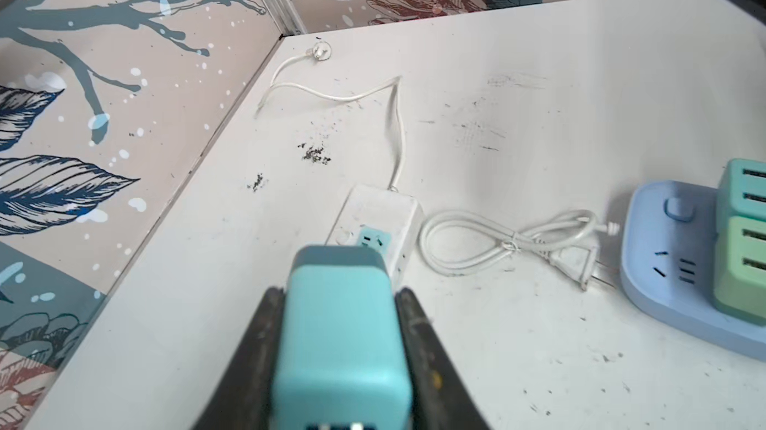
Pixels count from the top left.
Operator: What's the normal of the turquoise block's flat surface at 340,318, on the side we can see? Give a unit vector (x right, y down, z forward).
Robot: (0.04, -0.91, -0.41)
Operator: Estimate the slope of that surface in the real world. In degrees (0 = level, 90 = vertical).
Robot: 39 degrees
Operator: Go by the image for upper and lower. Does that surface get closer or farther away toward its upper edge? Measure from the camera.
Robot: farther away
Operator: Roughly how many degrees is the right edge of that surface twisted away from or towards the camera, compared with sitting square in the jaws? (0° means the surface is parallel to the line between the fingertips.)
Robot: 0 degrees
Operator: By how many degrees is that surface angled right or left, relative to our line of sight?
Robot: 1 degree right
